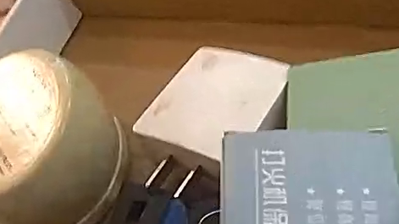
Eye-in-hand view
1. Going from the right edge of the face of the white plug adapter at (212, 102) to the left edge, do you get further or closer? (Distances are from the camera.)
Further.
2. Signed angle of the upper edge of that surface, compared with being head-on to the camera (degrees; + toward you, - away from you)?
-44
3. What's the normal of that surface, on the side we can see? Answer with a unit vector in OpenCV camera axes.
(-0.28, -0.66, -0.70)
